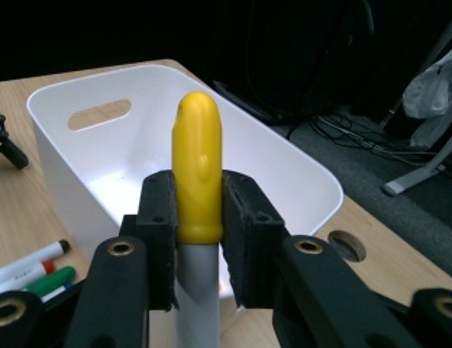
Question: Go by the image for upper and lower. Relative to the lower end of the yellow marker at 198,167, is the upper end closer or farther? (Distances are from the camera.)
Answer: farther

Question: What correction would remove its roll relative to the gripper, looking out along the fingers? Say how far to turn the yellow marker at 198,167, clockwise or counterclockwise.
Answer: 0°

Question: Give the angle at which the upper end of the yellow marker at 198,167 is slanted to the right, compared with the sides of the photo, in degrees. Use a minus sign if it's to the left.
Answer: -1

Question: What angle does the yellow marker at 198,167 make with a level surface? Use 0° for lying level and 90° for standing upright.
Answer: 34°

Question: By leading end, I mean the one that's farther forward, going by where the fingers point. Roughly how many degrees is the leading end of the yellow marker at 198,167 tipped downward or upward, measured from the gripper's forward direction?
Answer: 59° up

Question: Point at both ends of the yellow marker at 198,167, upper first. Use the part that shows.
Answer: 197,91 and 199,242

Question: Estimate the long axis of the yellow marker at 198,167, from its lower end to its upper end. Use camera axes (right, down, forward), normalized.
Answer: (-0.03, -0.98, 0.22)

